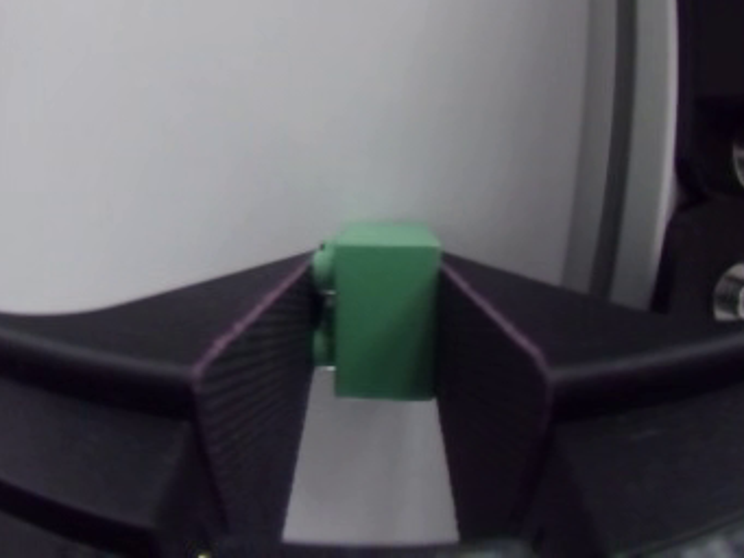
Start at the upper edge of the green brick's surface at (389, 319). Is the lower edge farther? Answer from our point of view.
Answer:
Yep
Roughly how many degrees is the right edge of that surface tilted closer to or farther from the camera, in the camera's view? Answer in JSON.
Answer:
{"direction": "farther", "degrees": 2}
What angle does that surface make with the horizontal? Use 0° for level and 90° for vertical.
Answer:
8°
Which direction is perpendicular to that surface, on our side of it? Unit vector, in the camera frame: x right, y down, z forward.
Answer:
x=0.00, y=0.30, z=-0.95
